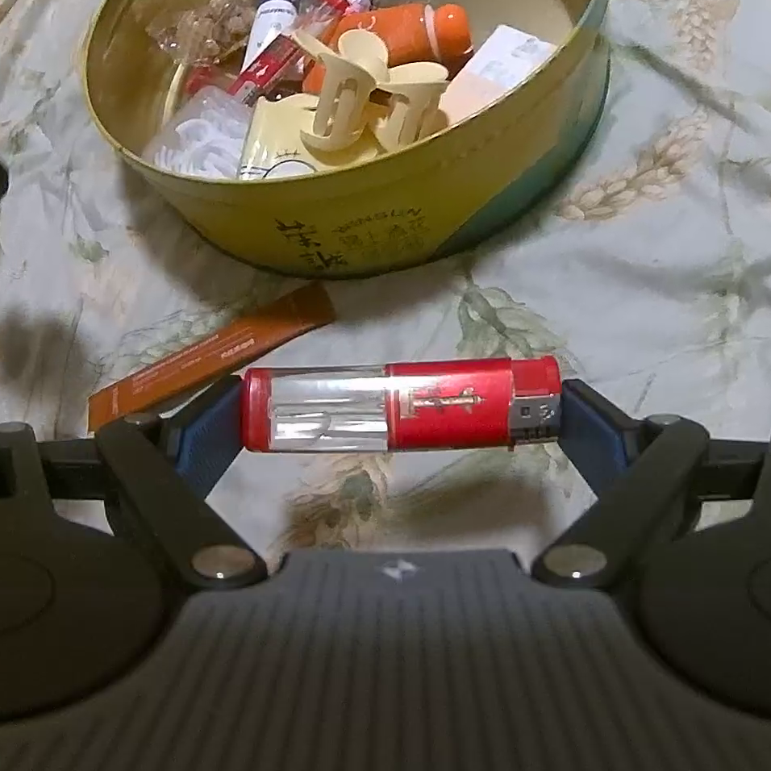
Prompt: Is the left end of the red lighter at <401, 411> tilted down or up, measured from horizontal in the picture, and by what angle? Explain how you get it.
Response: Ends: left <240, 414>; right <561, 399>
Result: Down by 3 deg.

